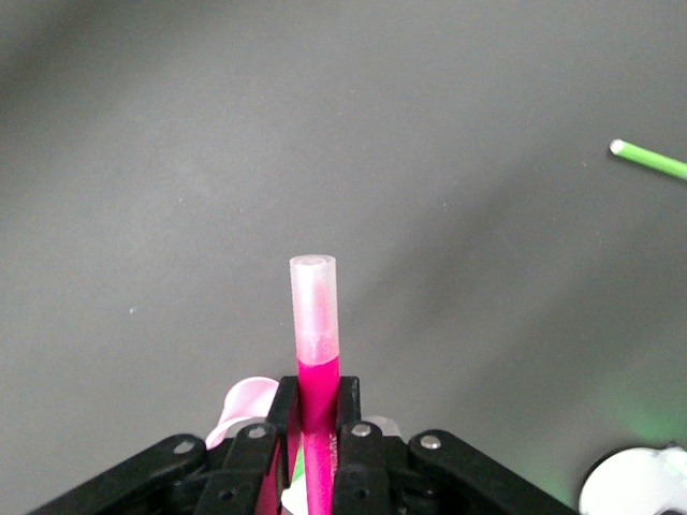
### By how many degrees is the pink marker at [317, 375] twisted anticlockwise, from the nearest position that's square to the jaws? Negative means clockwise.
0

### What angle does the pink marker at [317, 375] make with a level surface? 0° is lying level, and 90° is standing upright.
1°

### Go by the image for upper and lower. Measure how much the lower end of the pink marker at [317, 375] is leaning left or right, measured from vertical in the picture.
right by 2°

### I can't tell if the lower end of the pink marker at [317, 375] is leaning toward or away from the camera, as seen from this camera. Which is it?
away from the camera

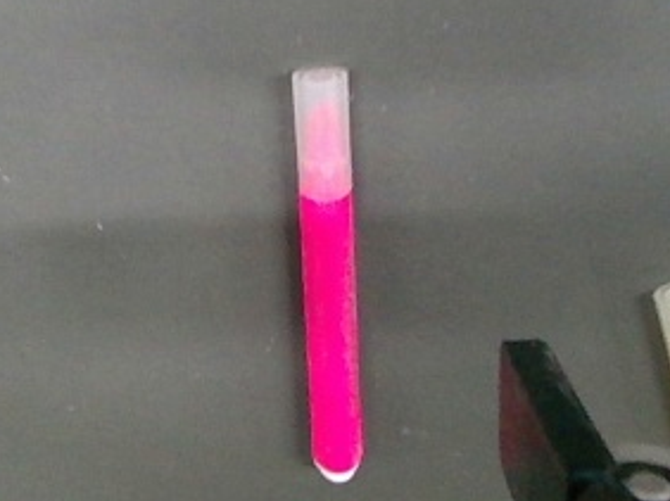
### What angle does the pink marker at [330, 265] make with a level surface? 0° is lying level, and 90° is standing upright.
0°

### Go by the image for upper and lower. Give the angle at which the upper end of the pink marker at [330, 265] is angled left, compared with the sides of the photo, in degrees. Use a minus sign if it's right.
2

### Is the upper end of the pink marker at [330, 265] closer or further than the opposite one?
closer

